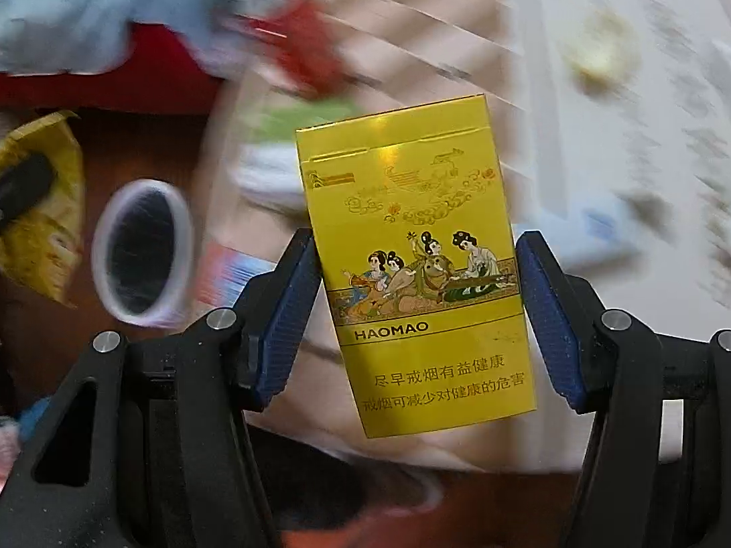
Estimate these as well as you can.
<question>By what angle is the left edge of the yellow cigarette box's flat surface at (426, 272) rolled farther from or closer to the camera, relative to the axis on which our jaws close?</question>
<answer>Farther by 1°</answer>
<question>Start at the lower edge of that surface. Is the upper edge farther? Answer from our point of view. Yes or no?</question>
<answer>No</answer>
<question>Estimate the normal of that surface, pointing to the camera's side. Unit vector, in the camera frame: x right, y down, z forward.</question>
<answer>(-0.13, 0.21, -0.97)</answer>
